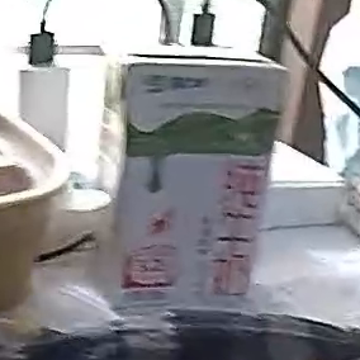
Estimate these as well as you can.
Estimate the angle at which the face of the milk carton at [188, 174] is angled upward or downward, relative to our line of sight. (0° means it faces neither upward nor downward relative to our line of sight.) 19° down
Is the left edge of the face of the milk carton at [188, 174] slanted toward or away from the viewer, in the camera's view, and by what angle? 18° toward
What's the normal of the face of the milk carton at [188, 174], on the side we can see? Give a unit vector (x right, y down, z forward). (0.29, 0.32, -0.90)
